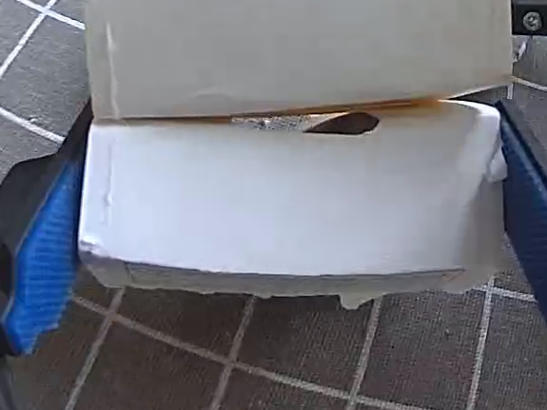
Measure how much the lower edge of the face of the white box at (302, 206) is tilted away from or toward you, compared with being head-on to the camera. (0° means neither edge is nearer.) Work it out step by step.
Normal (right, down, forward): (0.12, -0.02, -0.99)
Result: Toward me by 1°.
